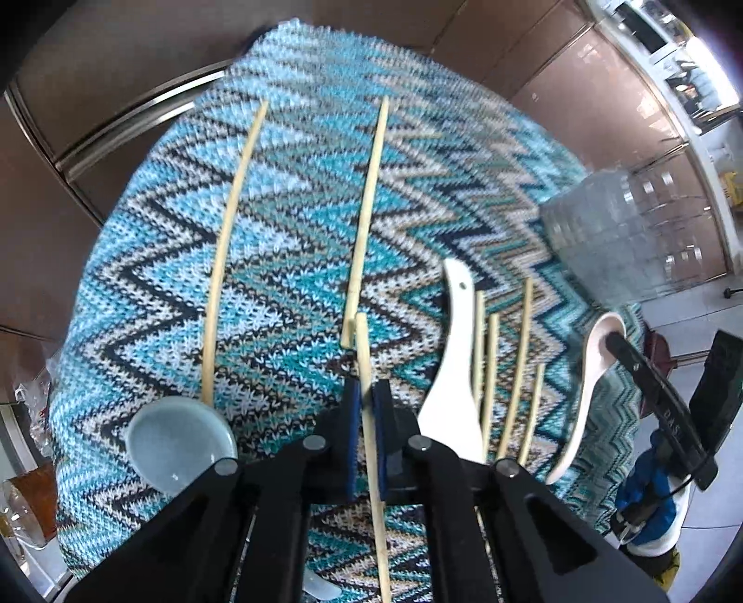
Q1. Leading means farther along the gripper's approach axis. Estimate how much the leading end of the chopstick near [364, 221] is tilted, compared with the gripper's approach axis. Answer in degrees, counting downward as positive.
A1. -62

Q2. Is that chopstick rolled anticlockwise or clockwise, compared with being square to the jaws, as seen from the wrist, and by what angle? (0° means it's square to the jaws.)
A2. clockwise by 8 degrees

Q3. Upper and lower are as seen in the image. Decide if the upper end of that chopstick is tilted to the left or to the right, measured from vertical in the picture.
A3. to the right

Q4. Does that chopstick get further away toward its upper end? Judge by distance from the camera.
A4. yes

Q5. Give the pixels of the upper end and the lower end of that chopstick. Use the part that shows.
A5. [386, 96] and [344, 348]

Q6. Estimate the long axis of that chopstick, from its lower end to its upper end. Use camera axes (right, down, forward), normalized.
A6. (0.13, -0.96, 0.26)

